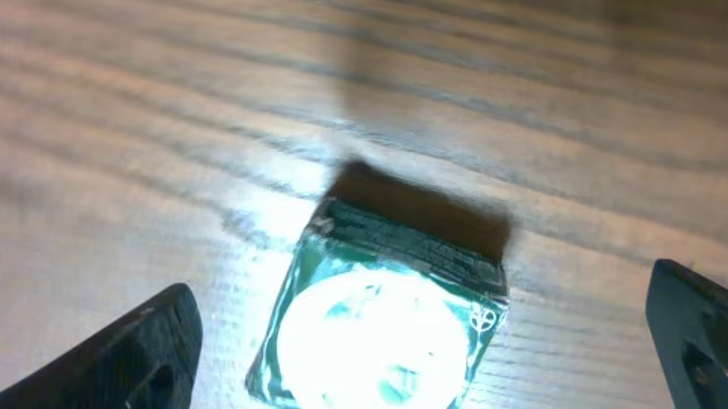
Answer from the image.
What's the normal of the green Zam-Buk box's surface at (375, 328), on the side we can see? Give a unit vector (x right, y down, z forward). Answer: x=-0.12, y=0.26, z=-0.96
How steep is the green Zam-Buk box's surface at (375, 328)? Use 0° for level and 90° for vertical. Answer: 7°.
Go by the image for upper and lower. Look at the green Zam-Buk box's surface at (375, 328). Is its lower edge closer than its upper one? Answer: Nope.
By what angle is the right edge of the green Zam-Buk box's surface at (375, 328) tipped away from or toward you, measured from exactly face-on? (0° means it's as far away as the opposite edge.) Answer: Toward by 6°.
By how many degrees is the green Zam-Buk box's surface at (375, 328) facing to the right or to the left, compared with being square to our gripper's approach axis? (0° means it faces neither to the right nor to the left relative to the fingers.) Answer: Left by 1°.
